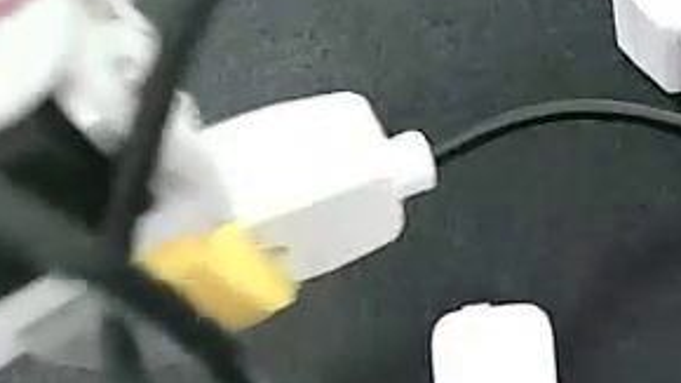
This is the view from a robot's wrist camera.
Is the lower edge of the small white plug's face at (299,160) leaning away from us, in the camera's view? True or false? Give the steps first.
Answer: Normal (right, down, forward): x=0.05, y=-0.51, z=-0.86
Result: False.
